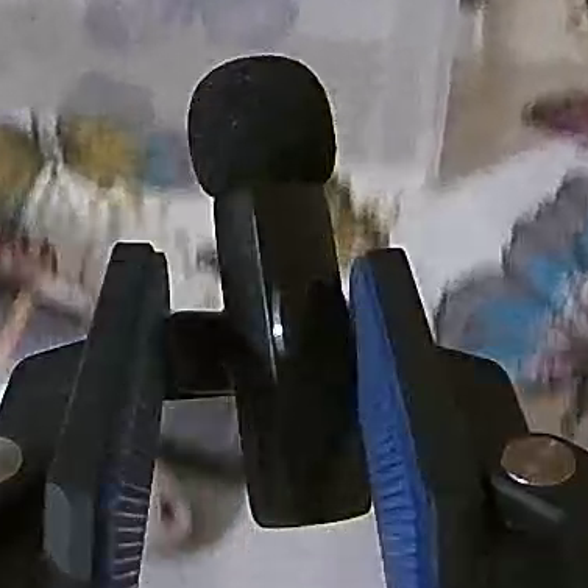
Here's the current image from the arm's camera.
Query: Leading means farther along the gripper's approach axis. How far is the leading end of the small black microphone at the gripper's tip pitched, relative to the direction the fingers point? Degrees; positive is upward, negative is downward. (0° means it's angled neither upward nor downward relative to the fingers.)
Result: 45
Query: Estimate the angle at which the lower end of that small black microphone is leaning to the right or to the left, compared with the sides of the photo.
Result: to the right by 6 degrees
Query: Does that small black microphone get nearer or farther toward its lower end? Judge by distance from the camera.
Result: nearer
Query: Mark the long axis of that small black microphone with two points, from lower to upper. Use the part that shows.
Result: (306,524) and (261,55)
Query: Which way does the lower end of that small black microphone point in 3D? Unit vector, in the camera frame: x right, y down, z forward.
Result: (0.10, 0.96, -0.26)
